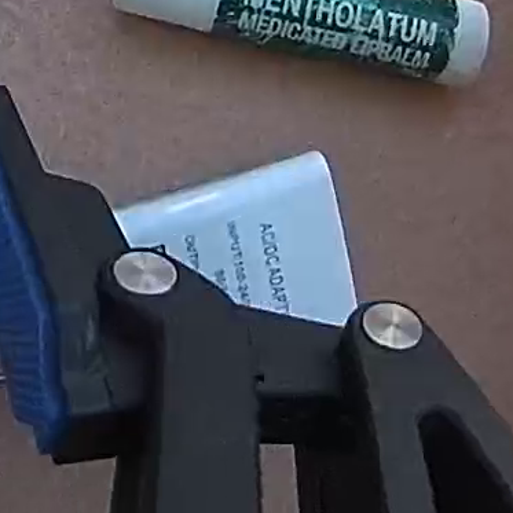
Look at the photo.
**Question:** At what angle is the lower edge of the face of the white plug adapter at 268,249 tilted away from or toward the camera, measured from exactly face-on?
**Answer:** 4° away from the camera

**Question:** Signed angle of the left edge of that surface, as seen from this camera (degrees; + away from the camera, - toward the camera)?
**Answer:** -13

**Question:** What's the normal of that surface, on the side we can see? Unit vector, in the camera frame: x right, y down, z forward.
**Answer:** [0.22, 0.08, -0.97]

